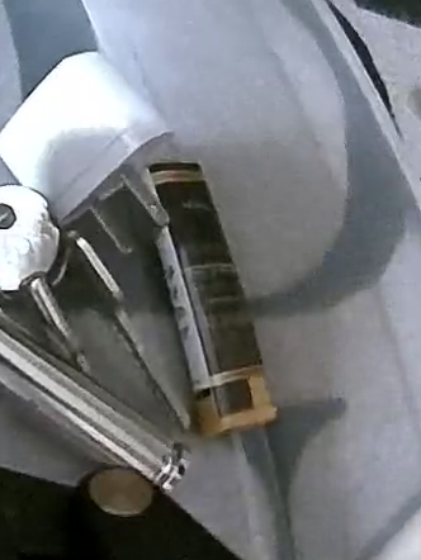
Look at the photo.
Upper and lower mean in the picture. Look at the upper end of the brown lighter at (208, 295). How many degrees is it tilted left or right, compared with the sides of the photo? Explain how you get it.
Ends: upper (167, 158); lower (241, 434)
Result: 15 degrees left.
